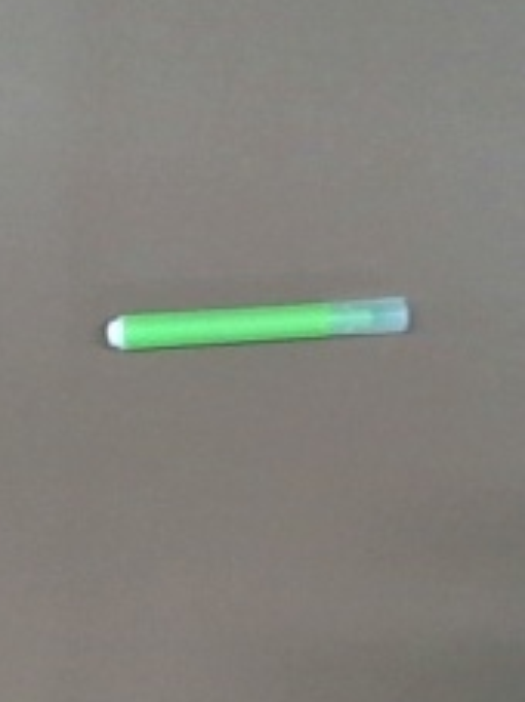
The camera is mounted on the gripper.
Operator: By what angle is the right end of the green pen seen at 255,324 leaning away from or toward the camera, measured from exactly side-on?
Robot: Away by 5 degrees
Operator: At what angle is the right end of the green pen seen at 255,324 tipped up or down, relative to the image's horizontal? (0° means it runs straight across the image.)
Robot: Up by 4 degrees
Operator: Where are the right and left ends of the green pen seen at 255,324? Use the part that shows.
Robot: 409,315 and 106,334
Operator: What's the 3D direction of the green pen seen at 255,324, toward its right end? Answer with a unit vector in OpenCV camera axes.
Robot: (0.99, -0.06, 0.09)
